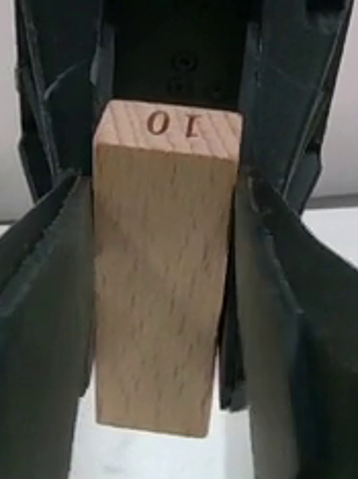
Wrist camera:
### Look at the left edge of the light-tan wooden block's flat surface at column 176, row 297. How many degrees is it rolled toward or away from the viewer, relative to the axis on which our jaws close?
8 deg away

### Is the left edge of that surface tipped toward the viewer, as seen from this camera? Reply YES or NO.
NO

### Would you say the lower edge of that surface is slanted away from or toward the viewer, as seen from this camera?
away

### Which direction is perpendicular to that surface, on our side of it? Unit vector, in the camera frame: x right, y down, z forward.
x=-0.15, y=0.64, z=-0.75

